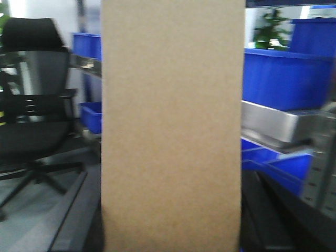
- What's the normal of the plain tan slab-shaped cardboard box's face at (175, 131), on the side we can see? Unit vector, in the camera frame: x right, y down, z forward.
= x=0.04, y=0.08, z=-1.00
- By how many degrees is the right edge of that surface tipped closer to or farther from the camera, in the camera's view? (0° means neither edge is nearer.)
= Farther by 4 degrees
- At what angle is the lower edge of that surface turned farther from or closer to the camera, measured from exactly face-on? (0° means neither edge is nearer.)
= Farther by 6 degrees
